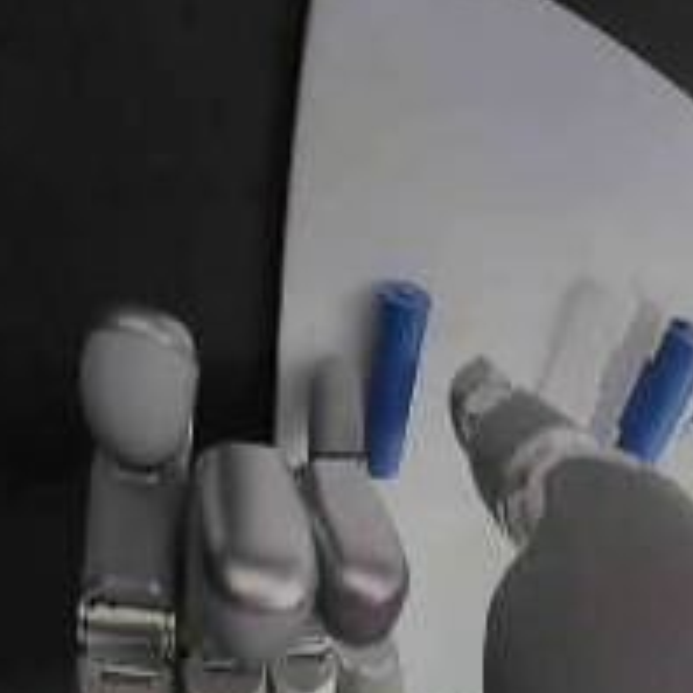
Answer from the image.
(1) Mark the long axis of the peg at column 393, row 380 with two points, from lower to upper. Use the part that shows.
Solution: column 381, row 478 and column 405, row 282
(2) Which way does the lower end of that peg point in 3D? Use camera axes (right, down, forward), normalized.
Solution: (-0.07, 0.87, 0.48)
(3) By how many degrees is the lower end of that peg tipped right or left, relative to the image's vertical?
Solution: left by 7 deg
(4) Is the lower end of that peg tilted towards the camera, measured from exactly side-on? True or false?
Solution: false
